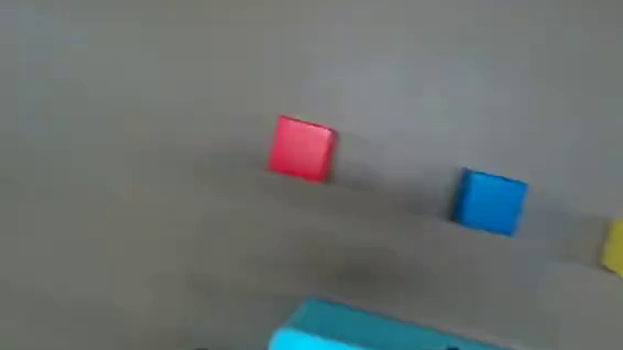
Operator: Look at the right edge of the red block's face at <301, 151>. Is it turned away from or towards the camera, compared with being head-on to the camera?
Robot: towards the camera
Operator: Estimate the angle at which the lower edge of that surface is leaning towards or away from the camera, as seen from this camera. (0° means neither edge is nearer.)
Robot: 0 degrees
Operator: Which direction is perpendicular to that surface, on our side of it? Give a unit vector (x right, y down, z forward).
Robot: (-0.17, 0.06, -0.98)
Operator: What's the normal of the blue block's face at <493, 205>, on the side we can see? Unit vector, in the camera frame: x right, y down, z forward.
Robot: (-0.21, 0.03, -0.98)
